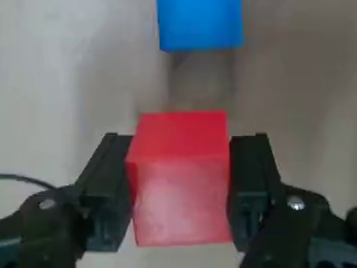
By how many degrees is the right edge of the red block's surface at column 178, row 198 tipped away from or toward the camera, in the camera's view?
4 degrees toward.
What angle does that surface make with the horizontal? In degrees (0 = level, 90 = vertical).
8 degrees.
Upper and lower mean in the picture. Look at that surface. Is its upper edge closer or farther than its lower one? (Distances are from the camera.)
Closer.
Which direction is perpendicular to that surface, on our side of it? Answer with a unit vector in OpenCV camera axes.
[-0.06, 0.47, -0.88]
